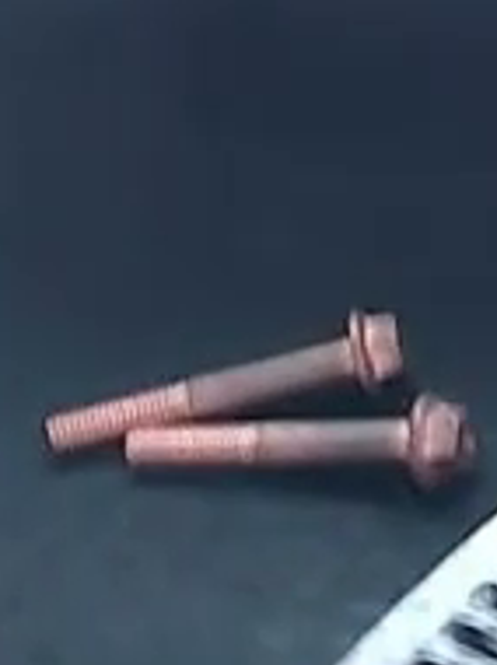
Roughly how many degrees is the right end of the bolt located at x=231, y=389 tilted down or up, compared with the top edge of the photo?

up by 14°

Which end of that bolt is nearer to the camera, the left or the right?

right

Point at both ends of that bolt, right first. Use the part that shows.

x=402, y=346 and x=46, y=437

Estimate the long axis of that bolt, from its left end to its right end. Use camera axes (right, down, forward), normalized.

[0.92, -0.23, -0.32]

